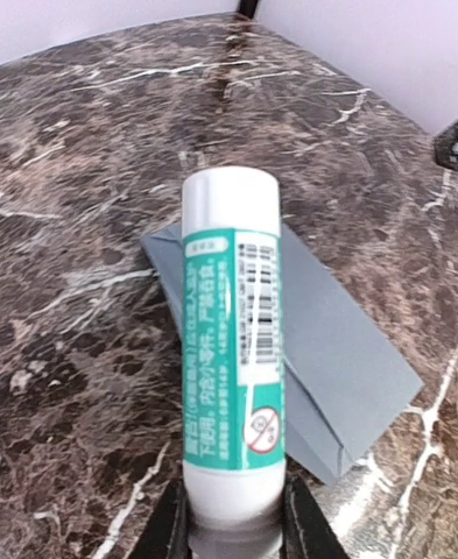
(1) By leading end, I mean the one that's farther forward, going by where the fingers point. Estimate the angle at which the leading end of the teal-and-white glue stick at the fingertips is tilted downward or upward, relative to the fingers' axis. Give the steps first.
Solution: Ends: upper [226, 167]; lower [236, 531]
Axis, lower to upper (right, down, forward): x=-0.03, y=-0.99, z=0.16
Fingers: x=0.00, y=-0.40, z=0.92
Result: 57° up
